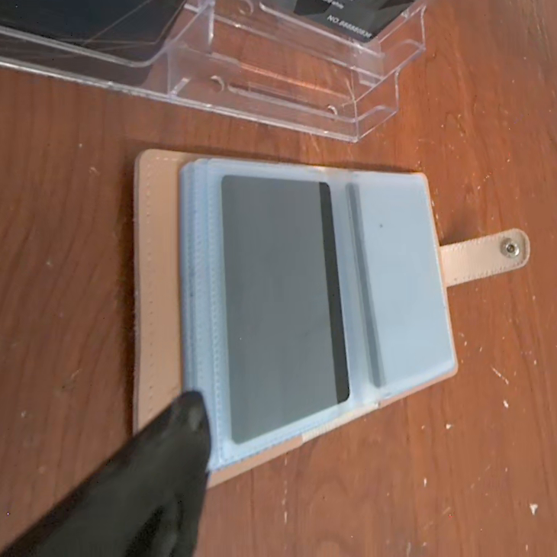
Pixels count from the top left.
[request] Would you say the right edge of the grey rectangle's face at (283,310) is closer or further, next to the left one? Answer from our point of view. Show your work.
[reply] Normal (right, down, forward): [0.61, -0.12, -0.78]
Result: Further.
